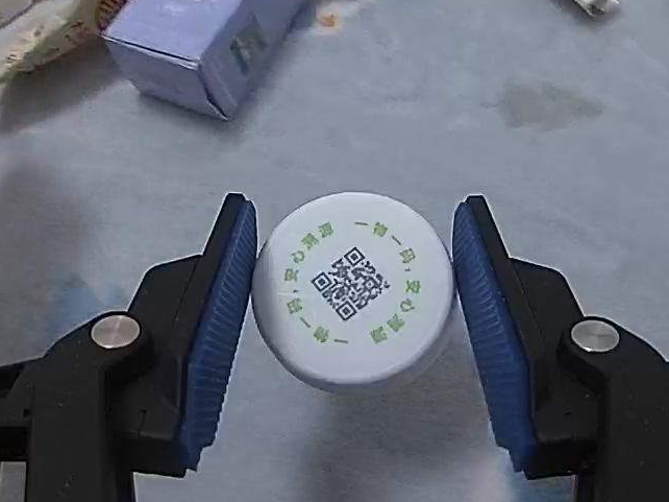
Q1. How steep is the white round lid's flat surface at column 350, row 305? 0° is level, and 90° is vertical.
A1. 12 degrees

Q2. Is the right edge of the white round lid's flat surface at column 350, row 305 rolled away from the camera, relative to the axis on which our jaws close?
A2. no

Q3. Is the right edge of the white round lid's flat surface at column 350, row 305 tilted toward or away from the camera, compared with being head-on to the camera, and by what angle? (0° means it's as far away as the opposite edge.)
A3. 15 degrees toward the camera

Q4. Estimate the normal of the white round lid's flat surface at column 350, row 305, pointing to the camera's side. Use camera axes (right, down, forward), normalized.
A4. [-0.28, -0.19, -0.94]

